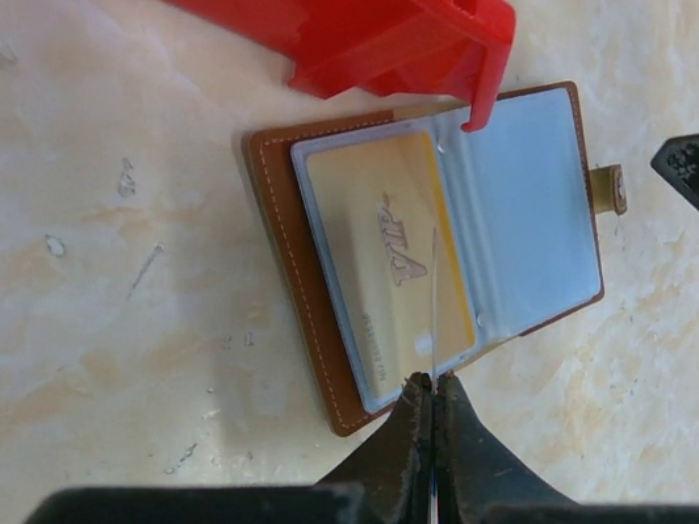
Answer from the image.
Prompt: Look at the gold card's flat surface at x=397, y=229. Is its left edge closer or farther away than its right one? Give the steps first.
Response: Normal (right, down, forward): [0.51, -0.01, -0.86]
Result: closer

